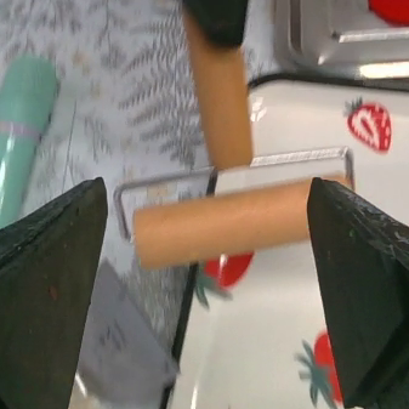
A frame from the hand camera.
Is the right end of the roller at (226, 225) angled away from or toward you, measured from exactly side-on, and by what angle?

0 degrees

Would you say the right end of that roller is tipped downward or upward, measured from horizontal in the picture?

up

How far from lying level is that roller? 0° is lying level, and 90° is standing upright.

8 degrees

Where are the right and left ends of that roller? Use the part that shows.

(317, 205) and (135, 245)

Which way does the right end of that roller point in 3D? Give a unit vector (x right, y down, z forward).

[0.98, -0.21, -0.04]

